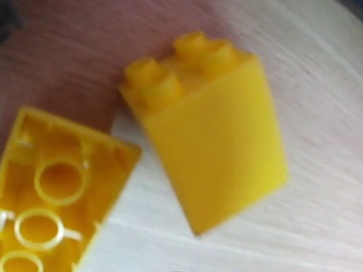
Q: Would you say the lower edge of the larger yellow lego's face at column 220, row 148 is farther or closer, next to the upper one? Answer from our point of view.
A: Farther.
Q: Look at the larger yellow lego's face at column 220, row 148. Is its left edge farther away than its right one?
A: No.
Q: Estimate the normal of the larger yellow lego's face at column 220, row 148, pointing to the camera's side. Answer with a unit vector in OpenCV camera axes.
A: (0.35, 0.36, -0.87)
